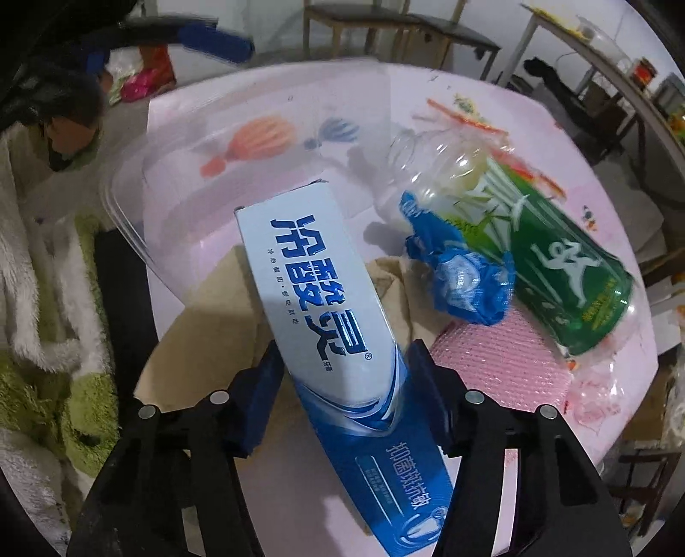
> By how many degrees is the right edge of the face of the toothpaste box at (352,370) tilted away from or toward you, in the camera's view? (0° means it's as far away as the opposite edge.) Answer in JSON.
{"direction": "away", "degrees": 2}
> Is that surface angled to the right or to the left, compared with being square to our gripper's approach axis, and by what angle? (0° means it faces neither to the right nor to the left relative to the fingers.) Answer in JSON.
{"direction": "right", "degrees": 1}
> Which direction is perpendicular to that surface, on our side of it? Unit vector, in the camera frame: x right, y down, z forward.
[0.00, -0.25, -0.97]
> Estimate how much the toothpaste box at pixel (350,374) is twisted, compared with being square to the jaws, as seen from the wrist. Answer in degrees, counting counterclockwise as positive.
25
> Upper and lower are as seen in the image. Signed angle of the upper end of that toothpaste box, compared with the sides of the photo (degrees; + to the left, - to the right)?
23
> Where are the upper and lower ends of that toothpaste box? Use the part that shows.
(282,191) and (429,545)
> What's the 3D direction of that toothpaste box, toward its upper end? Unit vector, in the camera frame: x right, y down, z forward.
[-0.36, -0.90, 0.24]
